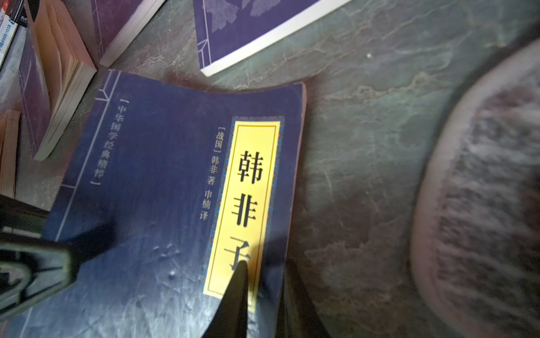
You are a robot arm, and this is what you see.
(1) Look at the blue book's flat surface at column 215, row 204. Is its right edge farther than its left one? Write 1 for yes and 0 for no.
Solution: 0
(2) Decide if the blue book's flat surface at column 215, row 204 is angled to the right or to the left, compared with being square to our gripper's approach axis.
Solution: To the left
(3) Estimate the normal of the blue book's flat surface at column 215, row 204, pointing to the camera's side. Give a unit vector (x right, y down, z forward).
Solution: x=-0.29, y=-0.19, z=-0.94
